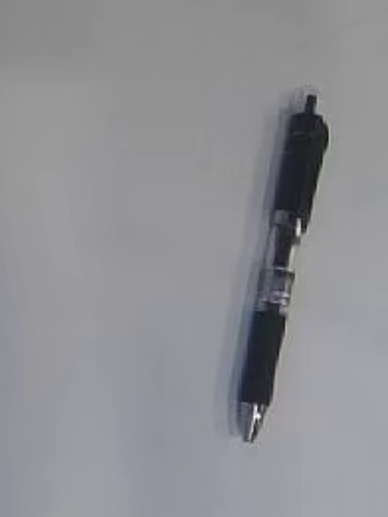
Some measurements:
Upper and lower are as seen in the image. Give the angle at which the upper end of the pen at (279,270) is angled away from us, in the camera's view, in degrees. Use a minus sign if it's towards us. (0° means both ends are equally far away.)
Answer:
8
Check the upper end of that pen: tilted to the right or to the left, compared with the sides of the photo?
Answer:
Right.
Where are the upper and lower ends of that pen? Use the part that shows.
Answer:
(314,95) and (245,440)
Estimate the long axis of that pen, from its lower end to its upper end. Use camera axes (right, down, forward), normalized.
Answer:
x=0.18, y=-0.97, z=0.14
